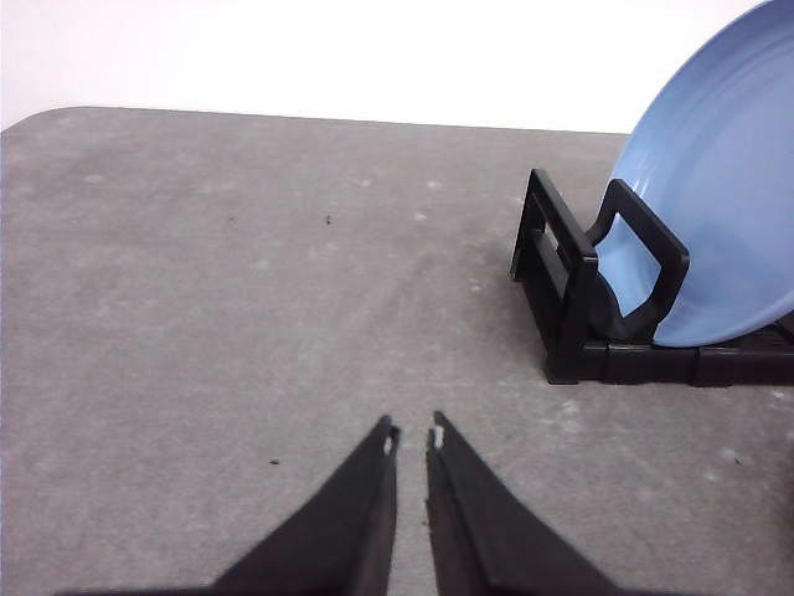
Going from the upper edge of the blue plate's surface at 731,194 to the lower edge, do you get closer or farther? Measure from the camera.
closer
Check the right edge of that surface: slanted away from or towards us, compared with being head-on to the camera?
towards
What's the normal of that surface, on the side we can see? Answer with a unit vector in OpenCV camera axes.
(-0.93, -0.31, -0.21)
